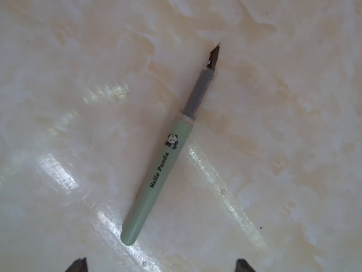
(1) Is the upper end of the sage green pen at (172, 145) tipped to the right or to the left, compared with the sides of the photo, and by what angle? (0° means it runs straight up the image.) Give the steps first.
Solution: Ends: upper (221, 46); lower (124, 243)
Result: 26° right
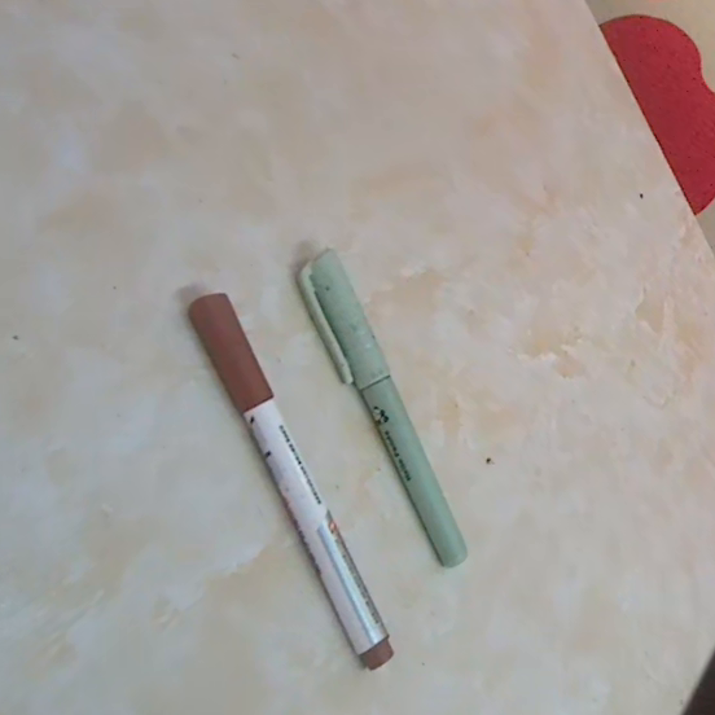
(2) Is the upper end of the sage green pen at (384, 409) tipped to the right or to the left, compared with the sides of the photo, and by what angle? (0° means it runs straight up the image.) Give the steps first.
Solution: Ends: upper (311, 256); lower (458, 563)
Result: 26° left
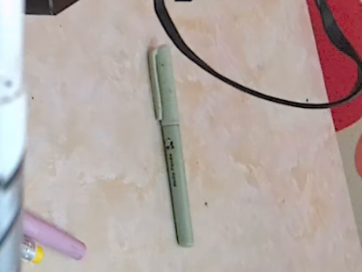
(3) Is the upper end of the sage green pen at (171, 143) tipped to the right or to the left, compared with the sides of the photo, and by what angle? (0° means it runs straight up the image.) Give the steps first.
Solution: Ends: upper (157, 45); lower (186, 246)
Result: 8° left
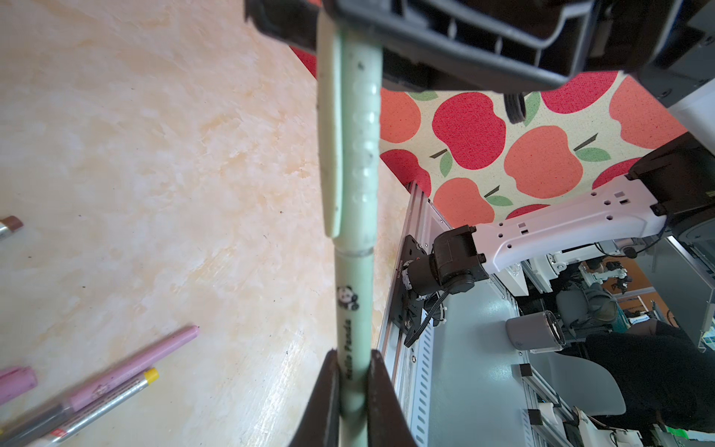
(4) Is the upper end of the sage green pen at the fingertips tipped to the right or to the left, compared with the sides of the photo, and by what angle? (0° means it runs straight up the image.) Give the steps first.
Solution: Ends: upper (347, 9); lower (356, 446)
Result: 1° left
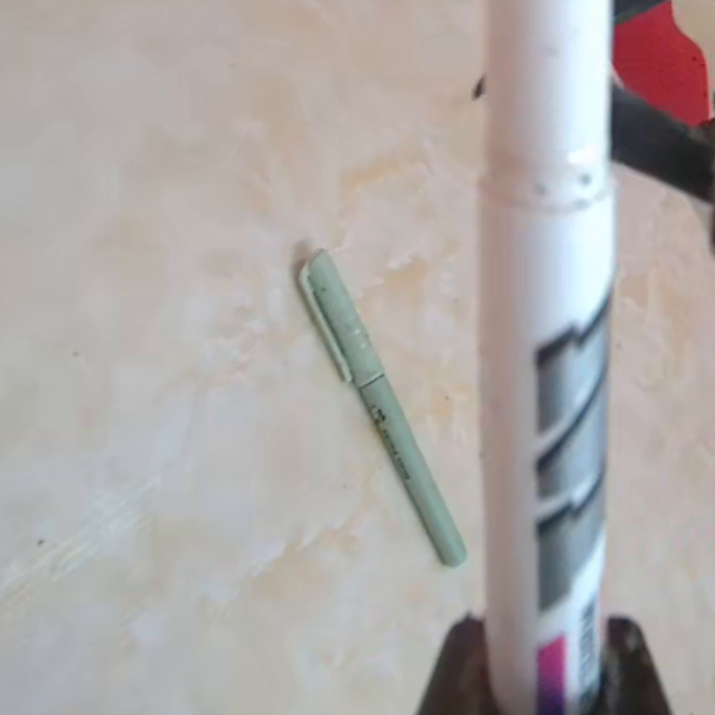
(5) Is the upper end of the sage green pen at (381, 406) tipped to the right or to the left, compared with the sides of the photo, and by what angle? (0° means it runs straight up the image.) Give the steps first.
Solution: Ends: upper (305, 256); lower (460, 563)
Result: 27° left
